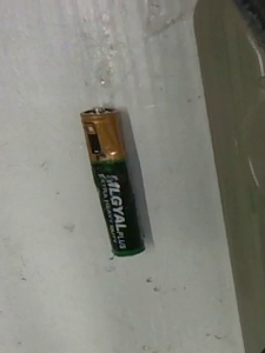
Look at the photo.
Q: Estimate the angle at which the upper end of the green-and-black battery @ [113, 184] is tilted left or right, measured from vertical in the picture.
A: 12 degrees left.
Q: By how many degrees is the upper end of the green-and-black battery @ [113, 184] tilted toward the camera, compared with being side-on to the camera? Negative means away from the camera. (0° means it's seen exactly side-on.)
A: 15
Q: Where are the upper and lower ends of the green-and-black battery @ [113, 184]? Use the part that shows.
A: [97, 108] and [129, 255]
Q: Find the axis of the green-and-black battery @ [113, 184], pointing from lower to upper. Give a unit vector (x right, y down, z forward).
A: x=-0.15, y=-0.96, z=-0.24
